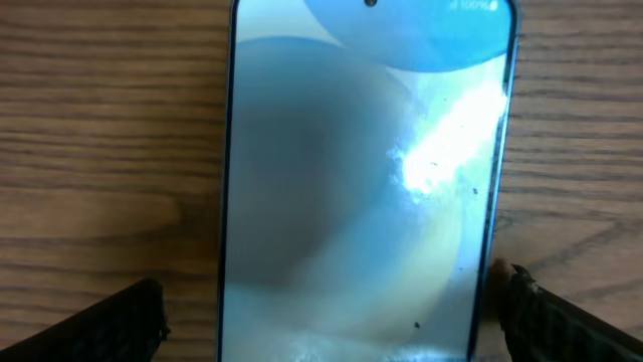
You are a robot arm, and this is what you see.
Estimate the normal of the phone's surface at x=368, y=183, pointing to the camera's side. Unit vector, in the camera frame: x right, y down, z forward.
x=-0.07, y=0.11, z=-0.99
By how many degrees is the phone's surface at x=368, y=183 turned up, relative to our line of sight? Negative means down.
-7
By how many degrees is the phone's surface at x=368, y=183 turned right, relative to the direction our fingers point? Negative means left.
-4
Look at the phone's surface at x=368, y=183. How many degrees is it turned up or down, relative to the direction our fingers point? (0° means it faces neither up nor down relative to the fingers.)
19 degrees up
